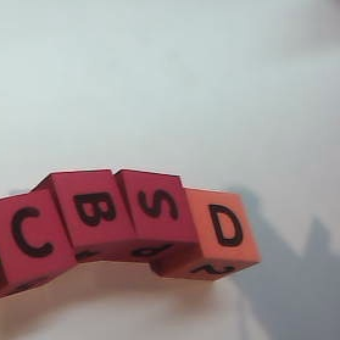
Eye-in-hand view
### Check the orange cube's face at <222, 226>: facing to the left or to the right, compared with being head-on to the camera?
To the right

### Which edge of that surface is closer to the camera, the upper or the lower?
The lower edge

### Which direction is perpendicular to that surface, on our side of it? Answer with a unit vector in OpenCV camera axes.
(0.59, -0.42, -0.69)

